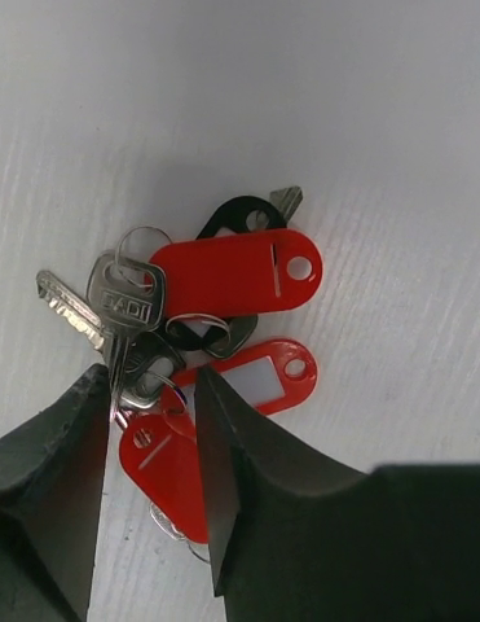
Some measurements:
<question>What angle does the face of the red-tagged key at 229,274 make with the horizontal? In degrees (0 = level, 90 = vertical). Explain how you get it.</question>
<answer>Normal (right, down, forward): (-0.04, 0.17, -0.98)
Up: (0.03, 0.29, -0.96)
Result: 8 deg.</answer>
